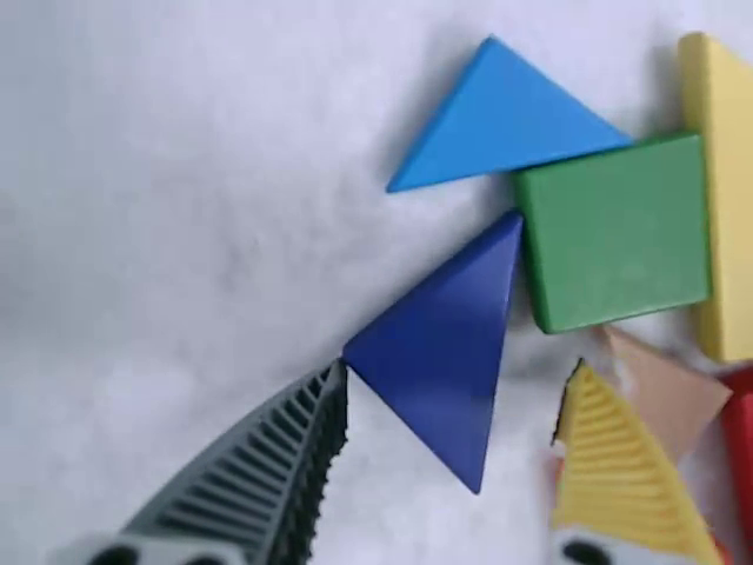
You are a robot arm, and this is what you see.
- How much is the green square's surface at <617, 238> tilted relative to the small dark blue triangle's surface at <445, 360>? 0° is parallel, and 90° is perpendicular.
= 4 degrees
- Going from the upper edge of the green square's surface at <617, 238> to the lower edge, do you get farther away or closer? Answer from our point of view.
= farther away
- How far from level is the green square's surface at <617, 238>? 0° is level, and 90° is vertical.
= 1 degree
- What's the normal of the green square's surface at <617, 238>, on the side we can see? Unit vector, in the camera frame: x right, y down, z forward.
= (0.01, 0.25, -0.97)
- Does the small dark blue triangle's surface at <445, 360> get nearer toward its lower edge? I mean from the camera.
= no
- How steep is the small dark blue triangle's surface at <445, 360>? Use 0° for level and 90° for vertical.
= 3 degrees
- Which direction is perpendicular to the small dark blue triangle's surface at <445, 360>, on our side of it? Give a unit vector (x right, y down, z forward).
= (-0.05, 0.26, -0.96)
